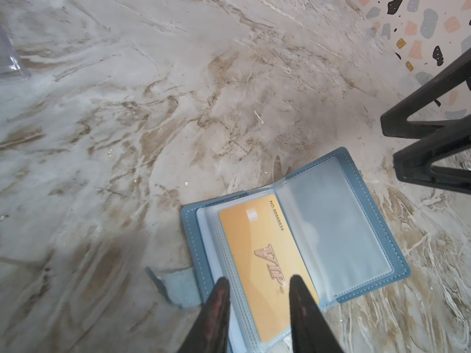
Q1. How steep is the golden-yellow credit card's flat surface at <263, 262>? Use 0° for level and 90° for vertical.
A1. 0°

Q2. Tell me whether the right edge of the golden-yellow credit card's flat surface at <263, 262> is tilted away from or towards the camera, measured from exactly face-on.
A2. away

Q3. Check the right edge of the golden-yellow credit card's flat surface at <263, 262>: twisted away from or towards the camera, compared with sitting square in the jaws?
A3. away

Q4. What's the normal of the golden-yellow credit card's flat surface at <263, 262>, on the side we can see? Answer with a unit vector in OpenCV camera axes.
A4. x=0.33, y=-0.42, z=-0.85

